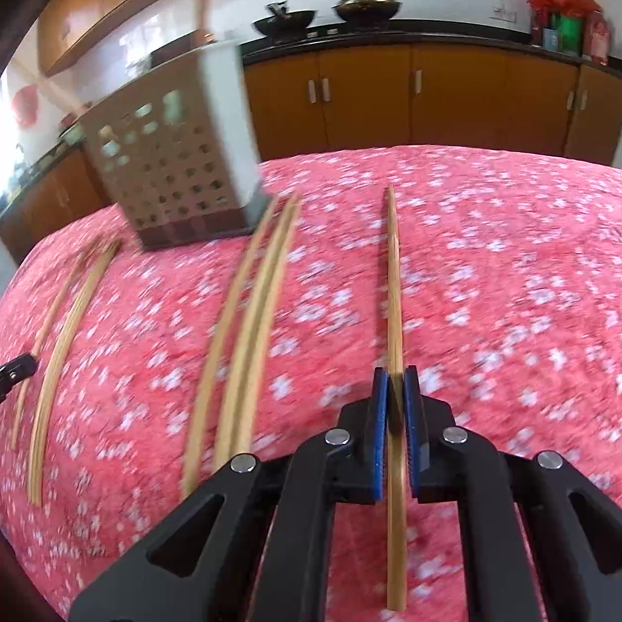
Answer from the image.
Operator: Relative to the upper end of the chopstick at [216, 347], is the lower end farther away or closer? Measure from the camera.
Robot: Closer
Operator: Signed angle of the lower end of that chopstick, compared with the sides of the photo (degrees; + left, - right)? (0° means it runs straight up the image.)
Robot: 16
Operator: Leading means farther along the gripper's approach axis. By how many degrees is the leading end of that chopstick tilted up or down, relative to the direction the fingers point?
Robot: Up by 35°
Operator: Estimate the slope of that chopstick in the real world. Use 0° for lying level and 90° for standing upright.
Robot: 1°
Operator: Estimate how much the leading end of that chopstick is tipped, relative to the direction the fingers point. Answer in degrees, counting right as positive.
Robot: -3
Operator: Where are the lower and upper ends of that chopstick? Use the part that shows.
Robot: [187, 500] and [274, 201]
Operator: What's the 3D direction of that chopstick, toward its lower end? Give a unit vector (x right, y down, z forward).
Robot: x=-0.13, y=0.79, z=-0.60
